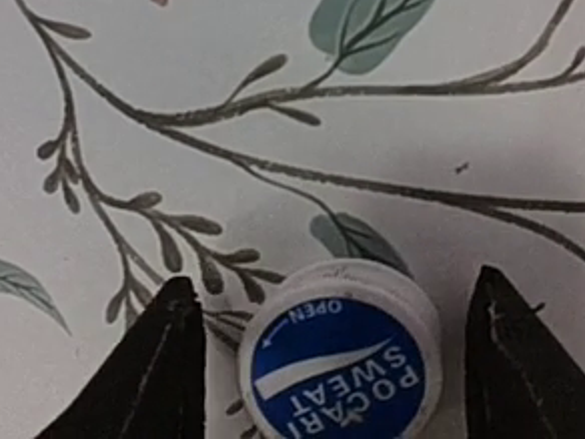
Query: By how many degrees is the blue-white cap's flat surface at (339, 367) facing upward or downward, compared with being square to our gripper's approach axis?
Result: Up by 43 deg
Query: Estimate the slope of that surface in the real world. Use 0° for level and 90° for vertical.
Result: 1 deg
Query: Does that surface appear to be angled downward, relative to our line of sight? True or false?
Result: True
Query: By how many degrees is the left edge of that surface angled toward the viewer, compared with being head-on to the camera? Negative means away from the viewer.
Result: -6
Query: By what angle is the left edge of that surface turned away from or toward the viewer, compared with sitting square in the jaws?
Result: Away by 6 deg
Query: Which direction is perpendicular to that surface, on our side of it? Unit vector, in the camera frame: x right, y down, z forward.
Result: x=-0.17, y=0.07, z=-0.98
